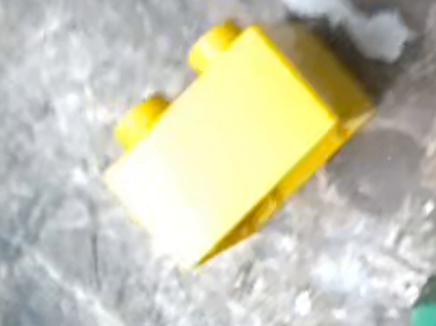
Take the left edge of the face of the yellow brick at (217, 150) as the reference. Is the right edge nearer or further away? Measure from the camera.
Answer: nearer
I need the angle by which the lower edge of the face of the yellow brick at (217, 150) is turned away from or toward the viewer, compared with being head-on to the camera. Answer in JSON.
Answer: {"direction": "away", "degrees": 6}
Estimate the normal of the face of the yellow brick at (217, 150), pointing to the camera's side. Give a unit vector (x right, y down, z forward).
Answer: (-0.30, 0.12, -0.95)
